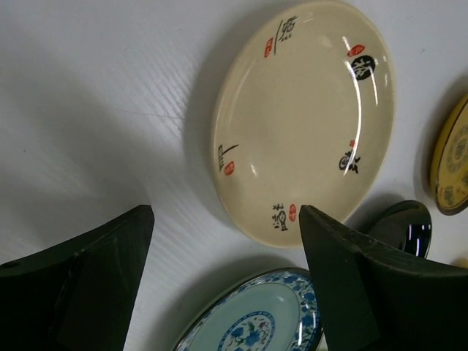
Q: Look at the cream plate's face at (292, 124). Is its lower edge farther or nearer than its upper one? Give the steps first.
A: Normal (right, down, forward): x=0.49, y=0.28, z=-0.82
Result: Farther.
